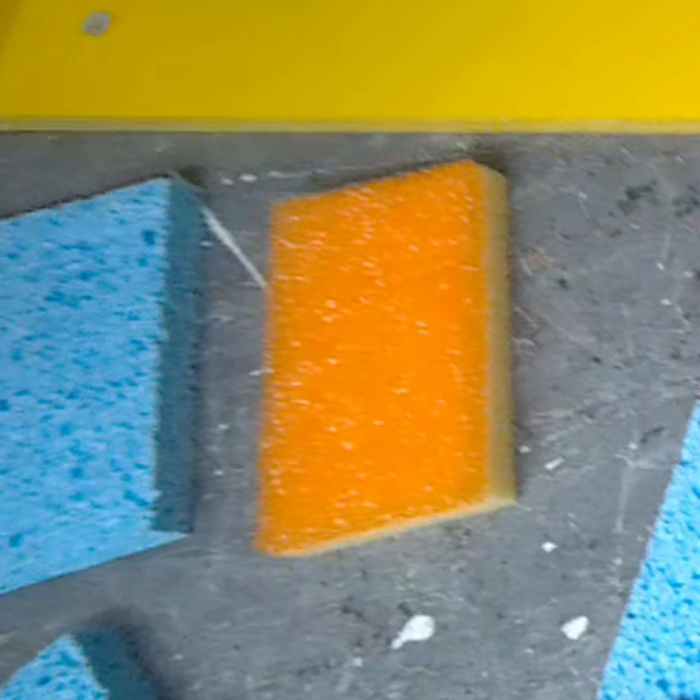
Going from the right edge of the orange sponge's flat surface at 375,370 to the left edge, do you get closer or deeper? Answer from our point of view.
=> deeper
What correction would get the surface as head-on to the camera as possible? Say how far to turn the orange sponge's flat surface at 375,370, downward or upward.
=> turn it 13° down
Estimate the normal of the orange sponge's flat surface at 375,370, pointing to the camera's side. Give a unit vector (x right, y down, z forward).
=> [-0.60, -0.20, -0.77]
